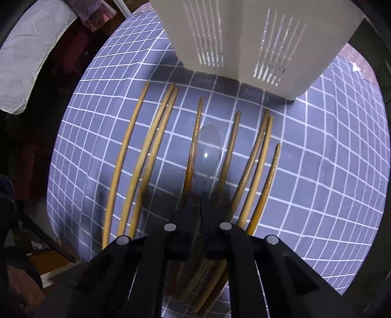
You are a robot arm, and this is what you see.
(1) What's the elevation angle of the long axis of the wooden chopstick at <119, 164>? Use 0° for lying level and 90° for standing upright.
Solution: 0 deg.
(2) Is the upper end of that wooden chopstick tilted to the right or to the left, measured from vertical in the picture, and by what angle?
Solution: To the right by 15 deg.
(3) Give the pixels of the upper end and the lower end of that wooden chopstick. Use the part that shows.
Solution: <149, 81> and <105, 250>
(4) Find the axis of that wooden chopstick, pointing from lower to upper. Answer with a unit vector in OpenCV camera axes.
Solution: [0.29, -0.96, 0.05]
